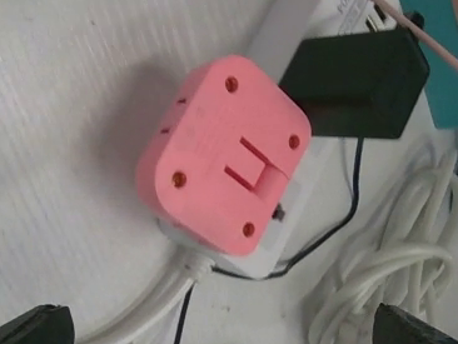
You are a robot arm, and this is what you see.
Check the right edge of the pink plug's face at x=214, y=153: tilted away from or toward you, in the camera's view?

away

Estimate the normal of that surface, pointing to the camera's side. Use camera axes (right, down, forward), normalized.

x=0.57, y=0.02, z=-0.82

